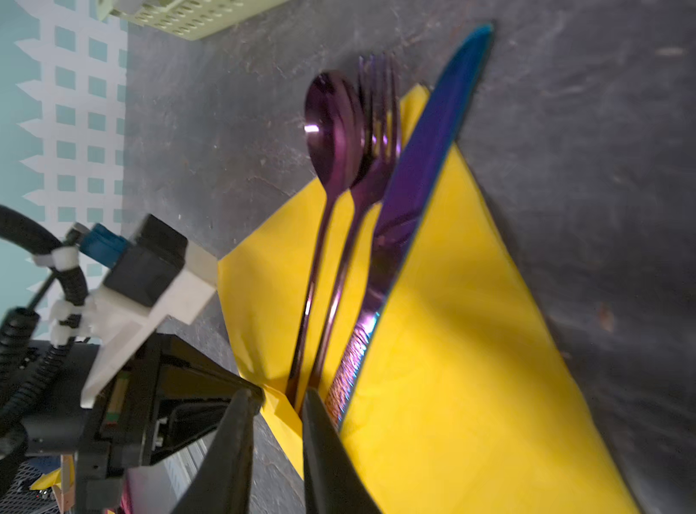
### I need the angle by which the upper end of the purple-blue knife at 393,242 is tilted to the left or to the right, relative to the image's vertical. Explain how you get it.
Ends: upper 469,22; lower 329,424
Result: 19 degrees to the right

